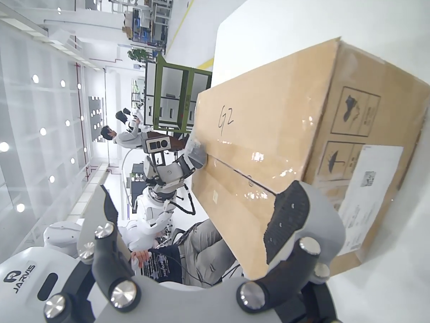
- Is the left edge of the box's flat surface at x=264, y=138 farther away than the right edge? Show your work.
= Normal (right, down, forward): (-0.92, 0.00, -0.39)
Result: yep
